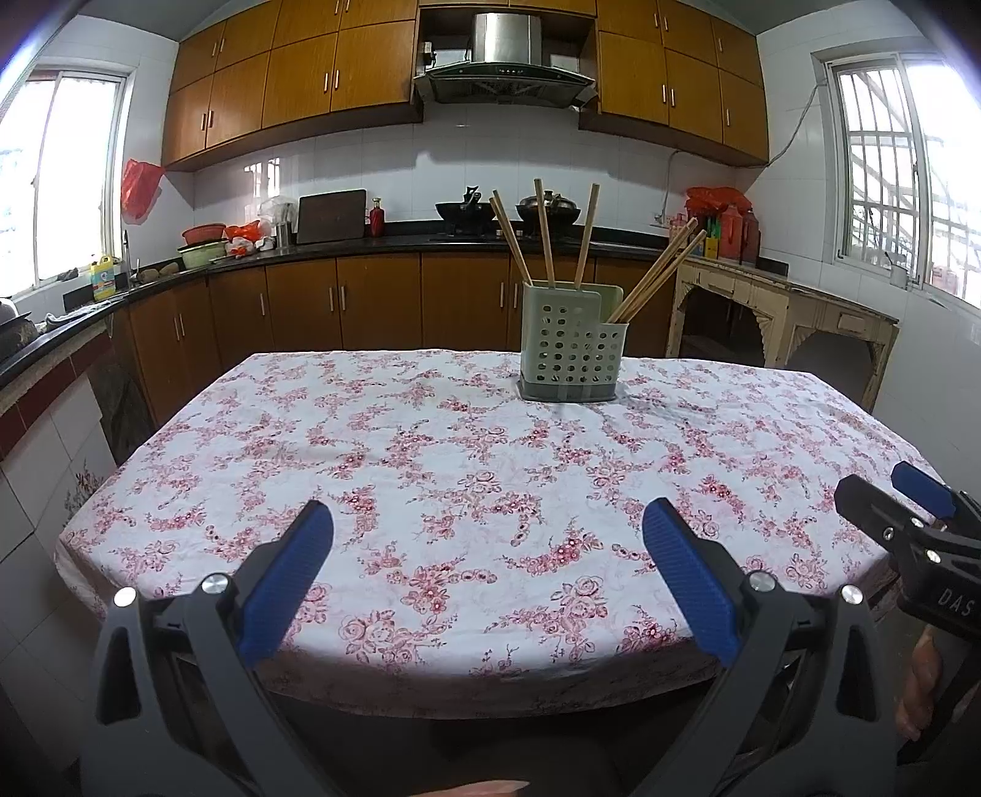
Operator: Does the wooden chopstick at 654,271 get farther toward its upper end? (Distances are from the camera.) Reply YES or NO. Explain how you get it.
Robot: Ends: upper 696,218; lower 610,324
Axis, lower to upper (right, down, forward): x=0.44, y=-0.60, z=-0.67
Result: NO
